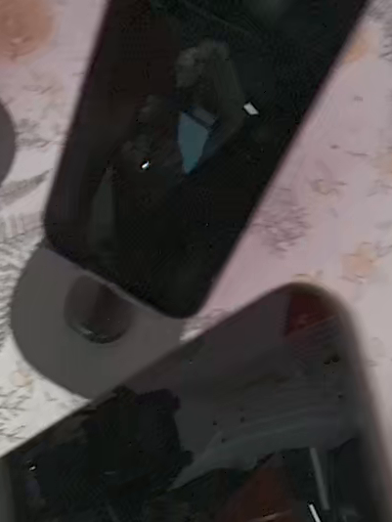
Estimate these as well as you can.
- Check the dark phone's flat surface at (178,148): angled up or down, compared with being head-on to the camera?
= down
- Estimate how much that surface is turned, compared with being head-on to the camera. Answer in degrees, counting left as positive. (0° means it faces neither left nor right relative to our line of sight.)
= 13
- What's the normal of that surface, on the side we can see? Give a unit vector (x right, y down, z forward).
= x=-0.20, y=0.38, z=-0.90
